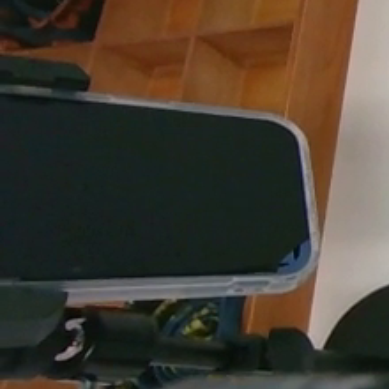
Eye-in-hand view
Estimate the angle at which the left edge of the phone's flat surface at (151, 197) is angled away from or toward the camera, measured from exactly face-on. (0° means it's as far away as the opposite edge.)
toward by 11 deg

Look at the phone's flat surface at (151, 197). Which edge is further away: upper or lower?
upper

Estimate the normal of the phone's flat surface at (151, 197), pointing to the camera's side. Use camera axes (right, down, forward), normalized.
(0.20, -0.50, -0.85)

